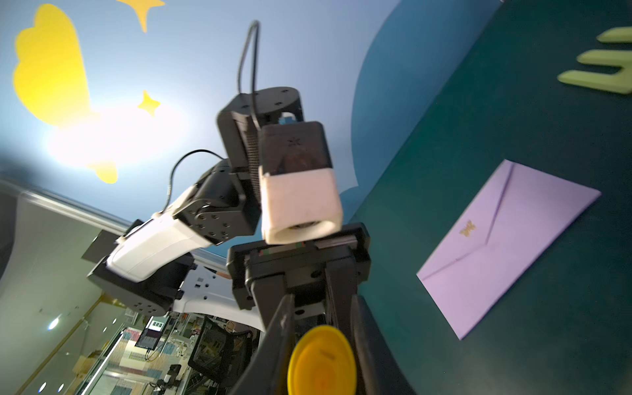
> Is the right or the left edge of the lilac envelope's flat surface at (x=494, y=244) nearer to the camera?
right
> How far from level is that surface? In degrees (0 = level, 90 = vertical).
0 degrees
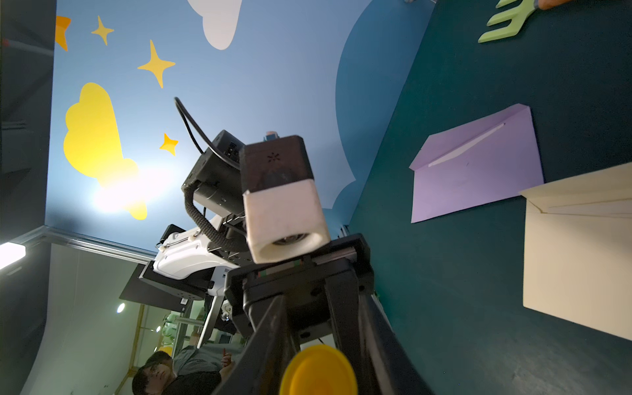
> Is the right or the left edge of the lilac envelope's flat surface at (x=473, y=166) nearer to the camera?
right
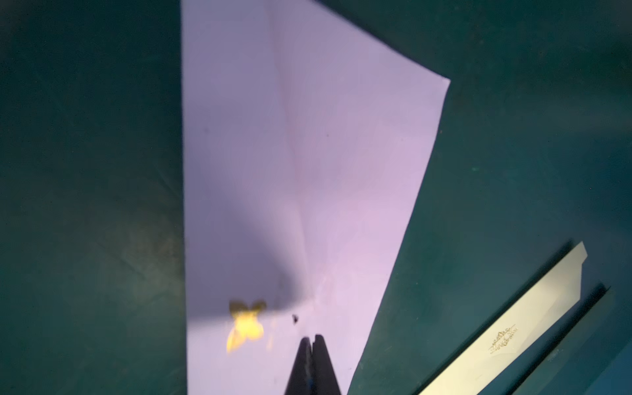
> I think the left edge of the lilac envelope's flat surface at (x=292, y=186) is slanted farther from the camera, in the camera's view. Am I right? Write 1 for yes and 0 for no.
0
